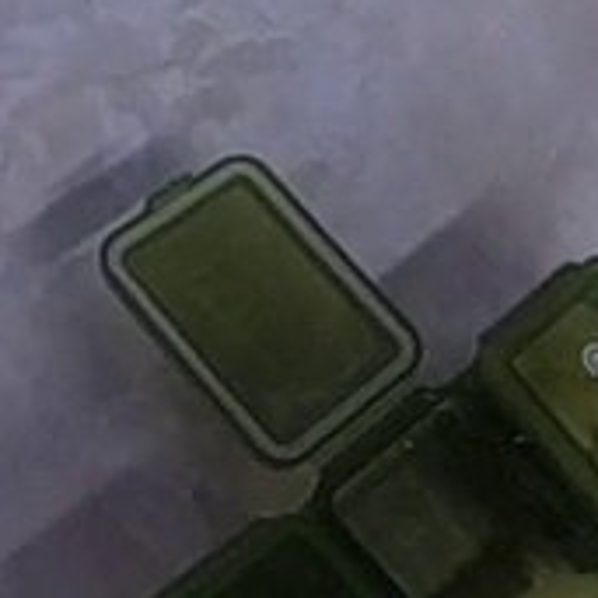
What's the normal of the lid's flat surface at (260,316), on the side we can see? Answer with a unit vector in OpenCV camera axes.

(0.18, -0.38, -0.91)

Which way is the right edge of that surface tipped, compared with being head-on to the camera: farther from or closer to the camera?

Farther

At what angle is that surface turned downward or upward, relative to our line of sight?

22° up

